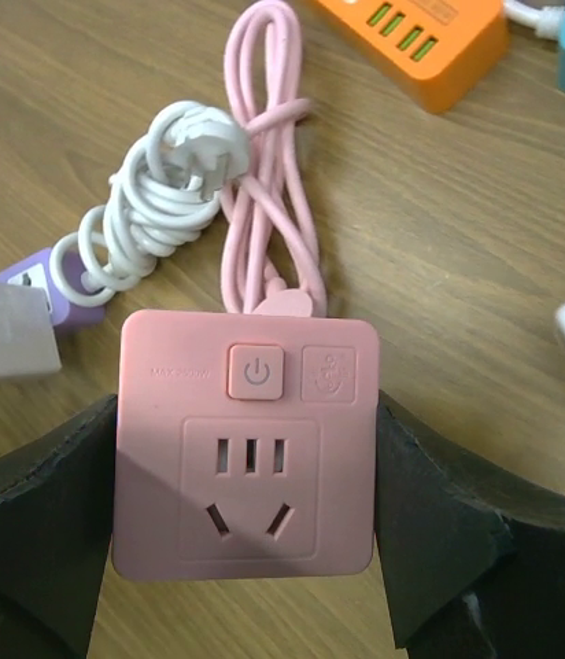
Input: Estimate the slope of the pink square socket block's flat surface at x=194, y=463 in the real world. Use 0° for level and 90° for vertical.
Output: 36 degrees
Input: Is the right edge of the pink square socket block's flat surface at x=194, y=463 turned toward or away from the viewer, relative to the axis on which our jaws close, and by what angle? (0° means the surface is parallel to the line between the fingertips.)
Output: away from the viewer by 9 degrees
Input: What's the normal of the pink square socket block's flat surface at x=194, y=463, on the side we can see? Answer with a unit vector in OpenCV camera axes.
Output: x=0.17, y=-0.11, z=-0.98
